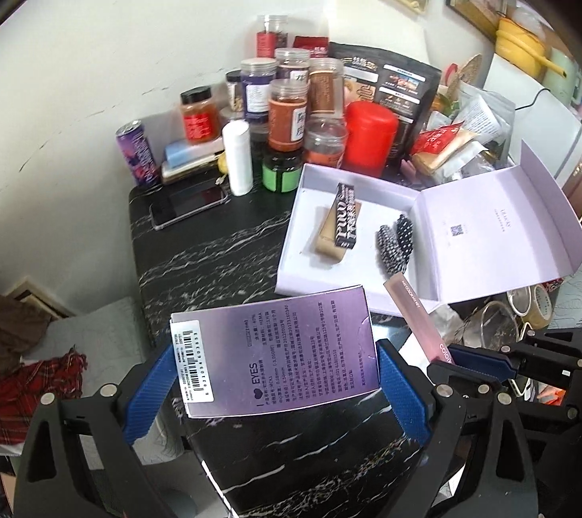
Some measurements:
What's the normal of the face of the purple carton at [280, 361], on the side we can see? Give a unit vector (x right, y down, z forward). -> [0.09, -0.30, -0.95]
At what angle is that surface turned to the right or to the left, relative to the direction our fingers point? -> Right by 1 degree
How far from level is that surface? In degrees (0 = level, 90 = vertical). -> 15 degrees
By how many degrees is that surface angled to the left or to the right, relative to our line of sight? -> Right by 3 degrees
